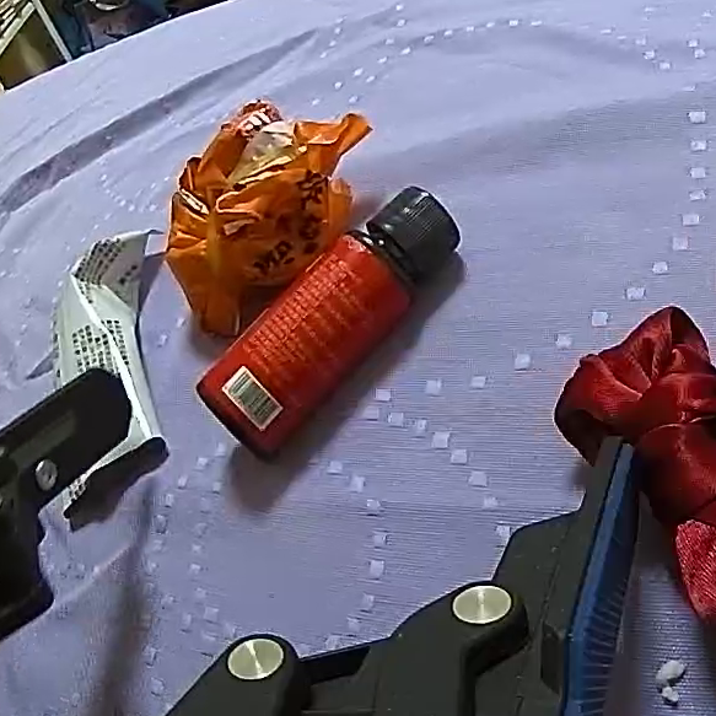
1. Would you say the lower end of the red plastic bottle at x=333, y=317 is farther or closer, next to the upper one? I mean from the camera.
closer
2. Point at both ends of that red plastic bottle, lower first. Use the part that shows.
x=227, y=430 and x=446, y=208
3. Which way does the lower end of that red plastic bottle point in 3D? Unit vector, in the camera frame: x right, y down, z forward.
(-0.70, 0.70, -0.15)
